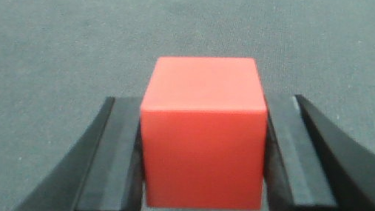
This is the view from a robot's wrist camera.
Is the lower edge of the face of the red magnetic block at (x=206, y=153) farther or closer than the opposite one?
farther
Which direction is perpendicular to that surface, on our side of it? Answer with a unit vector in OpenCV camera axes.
(-0.04, 0.52, -0.85)
